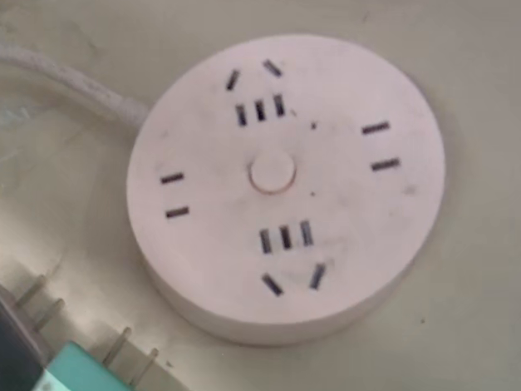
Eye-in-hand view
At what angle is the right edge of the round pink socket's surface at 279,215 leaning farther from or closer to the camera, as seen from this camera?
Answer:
3 degrees farther
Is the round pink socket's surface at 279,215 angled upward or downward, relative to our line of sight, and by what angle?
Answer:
24 degrees up
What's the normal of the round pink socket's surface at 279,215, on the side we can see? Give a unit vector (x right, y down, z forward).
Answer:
x=0.02, y=-0.44, z=-0.90
